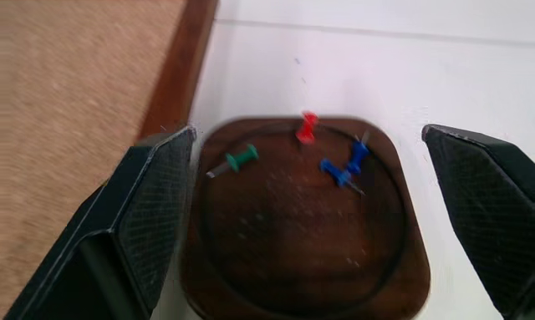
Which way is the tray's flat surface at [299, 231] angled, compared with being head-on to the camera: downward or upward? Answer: Upward
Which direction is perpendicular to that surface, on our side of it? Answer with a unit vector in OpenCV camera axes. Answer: (0.03, -0.50, -0.87)
